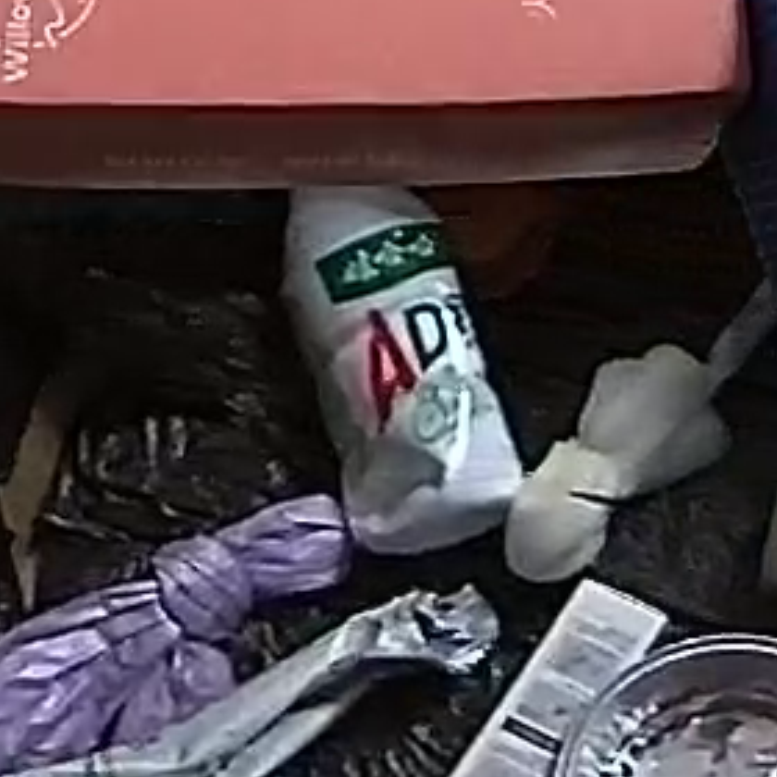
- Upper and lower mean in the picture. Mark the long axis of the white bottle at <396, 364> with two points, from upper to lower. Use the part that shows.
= <336, 179> and <456, 547>
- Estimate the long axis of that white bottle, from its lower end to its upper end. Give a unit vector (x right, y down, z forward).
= x=-0.29, y=-0.93, z=0.24
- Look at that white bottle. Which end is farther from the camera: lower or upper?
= upper
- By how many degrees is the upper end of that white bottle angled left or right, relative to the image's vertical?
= left by 18 degrees
